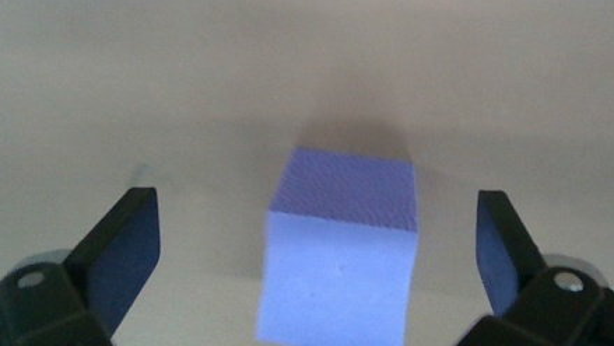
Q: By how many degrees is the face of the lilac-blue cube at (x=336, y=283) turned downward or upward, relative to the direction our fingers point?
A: Down by 3 degrees.
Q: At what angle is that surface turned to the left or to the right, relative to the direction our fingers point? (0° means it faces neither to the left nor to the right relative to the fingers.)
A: Left by 6 degrees.
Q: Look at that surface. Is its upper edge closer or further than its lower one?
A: Closer.
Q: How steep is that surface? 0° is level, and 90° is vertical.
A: 4 degrees.
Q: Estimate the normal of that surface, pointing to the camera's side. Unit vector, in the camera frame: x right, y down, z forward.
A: [-0.18, 0.40, -0.90]
